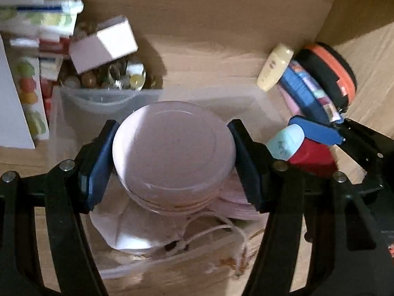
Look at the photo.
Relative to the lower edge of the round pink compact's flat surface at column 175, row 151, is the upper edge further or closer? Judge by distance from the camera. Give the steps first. Normal (right, down, forward): [0.12, -0.48, -0.87]
Result: Further
